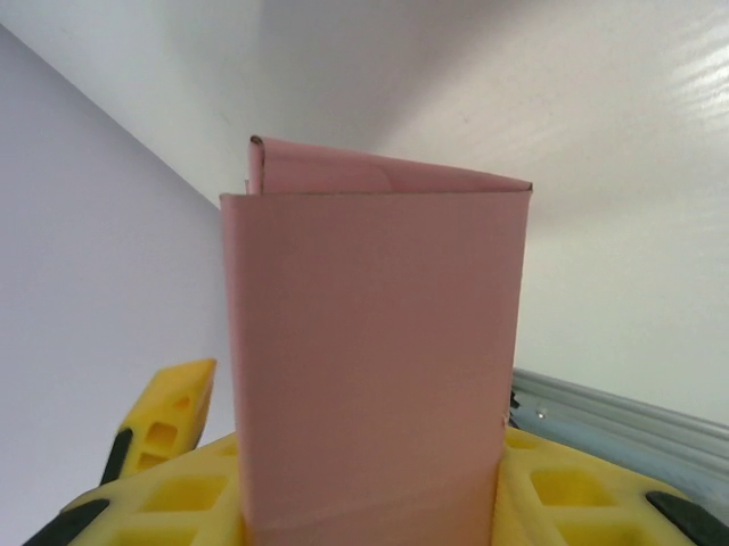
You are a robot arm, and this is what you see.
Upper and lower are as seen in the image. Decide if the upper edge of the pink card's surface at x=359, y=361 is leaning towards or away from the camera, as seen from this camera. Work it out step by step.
Normal (right, down, forward): (0.30, 0.16, -0.94)
Result: towards the camera
